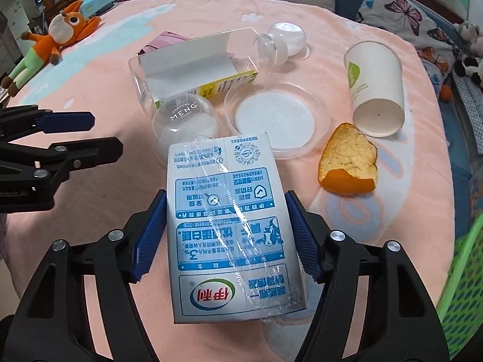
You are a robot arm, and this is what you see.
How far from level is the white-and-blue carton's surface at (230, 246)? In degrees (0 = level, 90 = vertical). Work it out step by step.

Normal (right, down, forward): (0.01, -0.45, -0.89)
Up: (-0.03, -0.42, -0.91)
Result: 3°

